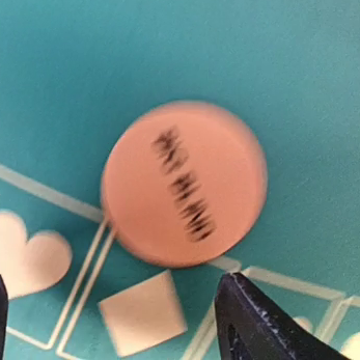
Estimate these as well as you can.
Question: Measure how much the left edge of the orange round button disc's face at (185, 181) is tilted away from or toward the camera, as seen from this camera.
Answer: toward by 5 degrees

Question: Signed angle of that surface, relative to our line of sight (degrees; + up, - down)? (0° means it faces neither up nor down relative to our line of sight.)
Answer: -4

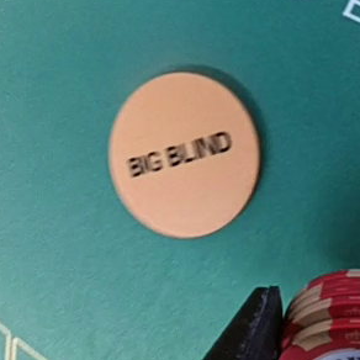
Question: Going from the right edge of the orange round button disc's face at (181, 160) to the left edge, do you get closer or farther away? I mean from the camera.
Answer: farther away

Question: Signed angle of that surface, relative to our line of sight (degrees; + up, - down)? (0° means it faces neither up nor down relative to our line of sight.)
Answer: -4

